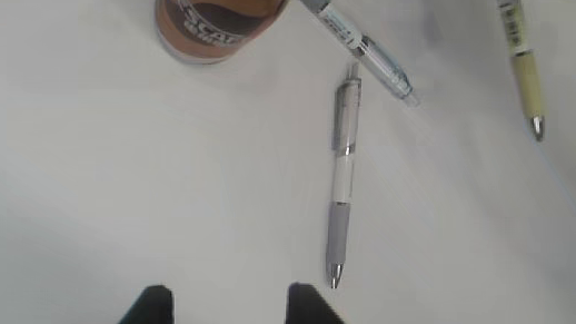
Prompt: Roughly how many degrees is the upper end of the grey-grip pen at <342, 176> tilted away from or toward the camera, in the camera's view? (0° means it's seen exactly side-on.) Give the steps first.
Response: Ends: upper <352, 62>; lower <333, 288>
Axis, lower to upper (right, down, forward): x=0.09, y=-0.99, z=0.14
Result: 7 degrees away.

